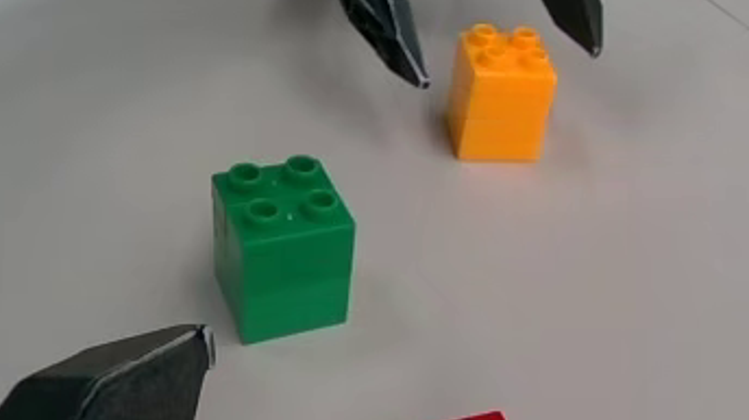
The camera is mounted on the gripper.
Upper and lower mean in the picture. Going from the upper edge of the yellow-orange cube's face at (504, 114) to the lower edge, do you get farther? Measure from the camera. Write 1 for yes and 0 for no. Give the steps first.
Normal (right, down, forward): [0.14, 0.62, -0.77]
Result: 1
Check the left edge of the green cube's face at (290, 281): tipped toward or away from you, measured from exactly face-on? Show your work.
Normal (right, down, forward): [0.37, 0.59, -0.72]
Result: Toward
